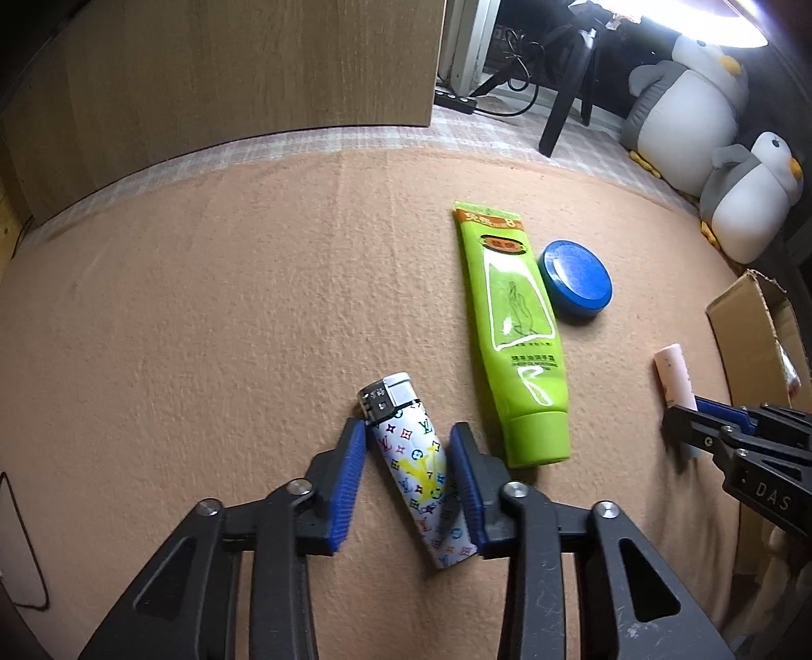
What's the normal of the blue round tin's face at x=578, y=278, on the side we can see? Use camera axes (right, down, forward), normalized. (0.06, -0.42, -0.90)
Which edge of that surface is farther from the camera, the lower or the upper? Upper
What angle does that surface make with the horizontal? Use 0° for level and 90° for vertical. 2°
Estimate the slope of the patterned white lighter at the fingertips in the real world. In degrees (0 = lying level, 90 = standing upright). 6°
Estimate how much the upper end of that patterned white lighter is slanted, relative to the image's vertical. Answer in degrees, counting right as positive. -22
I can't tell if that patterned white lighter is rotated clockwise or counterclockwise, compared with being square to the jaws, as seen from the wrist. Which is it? Counterclockwise
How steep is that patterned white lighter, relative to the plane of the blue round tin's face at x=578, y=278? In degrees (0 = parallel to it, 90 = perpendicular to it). 5°
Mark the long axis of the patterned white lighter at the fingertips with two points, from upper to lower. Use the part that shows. x=383, y=377 and x=456, y=564
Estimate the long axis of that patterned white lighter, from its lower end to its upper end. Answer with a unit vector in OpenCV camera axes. (-0.35, -0.89, 0.30)
